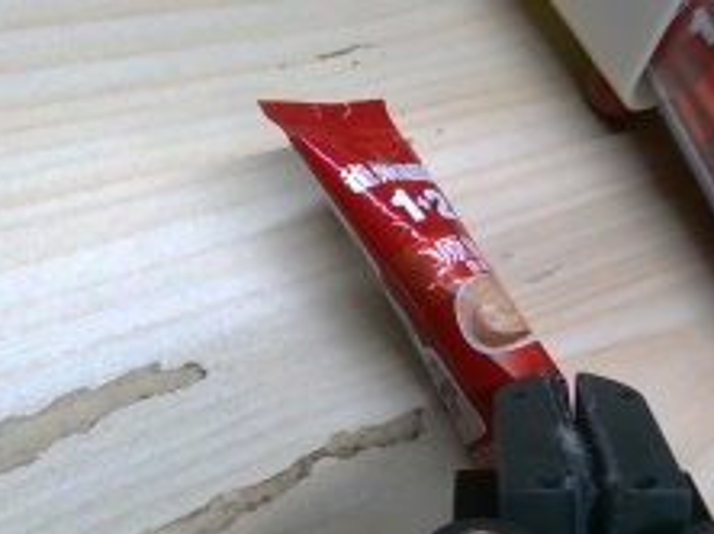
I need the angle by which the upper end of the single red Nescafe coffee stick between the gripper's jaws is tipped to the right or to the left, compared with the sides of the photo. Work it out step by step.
Ends: upper 313,72; lower 529,435
Result: 31 degrees left

